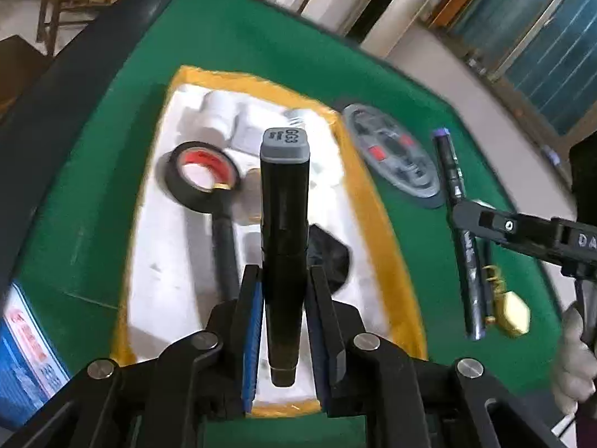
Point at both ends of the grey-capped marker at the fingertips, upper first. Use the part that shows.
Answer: (x=286, y=127) and (x=284, y=387)
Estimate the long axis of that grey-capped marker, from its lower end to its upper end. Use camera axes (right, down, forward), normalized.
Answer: [0.03, -0.81, -0.59]
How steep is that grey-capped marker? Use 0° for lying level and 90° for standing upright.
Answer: 58°
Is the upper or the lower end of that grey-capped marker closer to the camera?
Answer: upper
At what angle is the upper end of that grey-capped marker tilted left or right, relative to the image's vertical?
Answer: 0°
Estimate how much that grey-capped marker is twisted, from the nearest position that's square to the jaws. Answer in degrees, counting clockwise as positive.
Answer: -1
